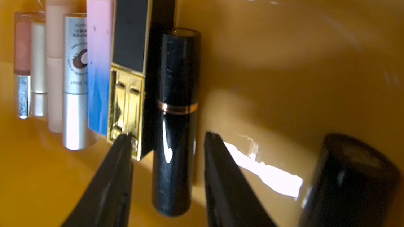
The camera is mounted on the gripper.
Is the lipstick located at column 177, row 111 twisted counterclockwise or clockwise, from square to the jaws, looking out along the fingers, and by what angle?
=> 4 degrees clockwise
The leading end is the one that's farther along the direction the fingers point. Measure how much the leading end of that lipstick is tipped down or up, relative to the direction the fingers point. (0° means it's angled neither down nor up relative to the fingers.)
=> 69 degrees up
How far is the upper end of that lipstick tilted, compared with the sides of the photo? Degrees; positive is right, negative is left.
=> 4
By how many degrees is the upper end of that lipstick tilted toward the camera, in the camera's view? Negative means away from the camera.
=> 30
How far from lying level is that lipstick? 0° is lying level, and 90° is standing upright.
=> 1 degree
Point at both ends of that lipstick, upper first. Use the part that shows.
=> column 183, row 28 and column 169, row 216
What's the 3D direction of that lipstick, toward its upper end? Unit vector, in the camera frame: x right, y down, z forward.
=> x=0.11, y=-0.89, z=-0.45
